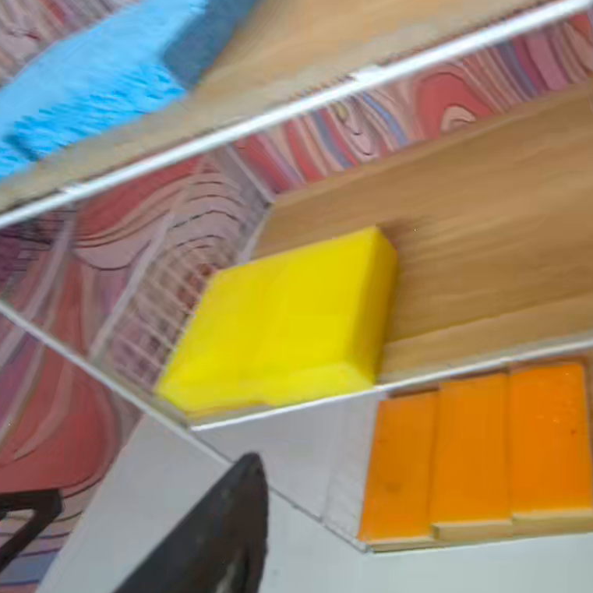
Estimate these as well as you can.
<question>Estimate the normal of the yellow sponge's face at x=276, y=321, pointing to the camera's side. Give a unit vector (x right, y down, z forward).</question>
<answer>x=-0.62, y=-0.56, z=-0.56</answer>
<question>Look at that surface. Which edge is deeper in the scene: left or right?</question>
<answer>The left edge.</answer>
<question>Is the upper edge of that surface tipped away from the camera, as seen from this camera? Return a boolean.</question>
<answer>True</answer>
